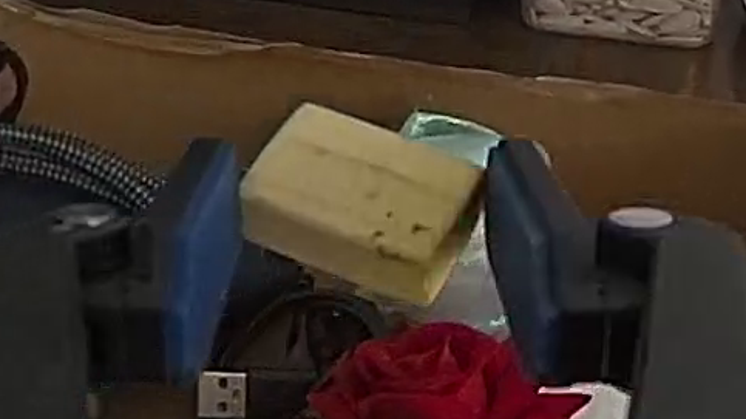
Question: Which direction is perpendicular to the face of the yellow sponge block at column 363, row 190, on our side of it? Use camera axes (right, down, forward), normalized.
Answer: (0.00, -0.58, -0.81)

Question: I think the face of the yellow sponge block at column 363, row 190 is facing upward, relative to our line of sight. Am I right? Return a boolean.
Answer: True

